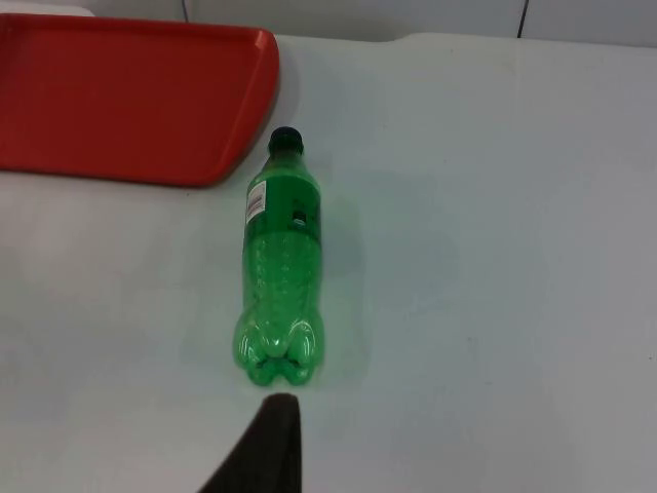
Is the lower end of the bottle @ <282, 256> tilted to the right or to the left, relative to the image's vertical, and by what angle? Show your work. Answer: Ends: lower <280, 384>; upper <283, 127>
Result: 0°
